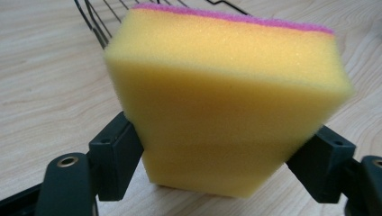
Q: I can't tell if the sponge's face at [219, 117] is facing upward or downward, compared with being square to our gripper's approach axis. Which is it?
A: down
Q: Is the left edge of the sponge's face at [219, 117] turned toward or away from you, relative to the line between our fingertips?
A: away
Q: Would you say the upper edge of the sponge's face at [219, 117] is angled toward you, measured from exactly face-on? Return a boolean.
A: true
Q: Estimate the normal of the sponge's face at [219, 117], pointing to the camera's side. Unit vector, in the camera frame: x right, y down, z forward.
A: x=-0.15, y=0.76, z=-0.63
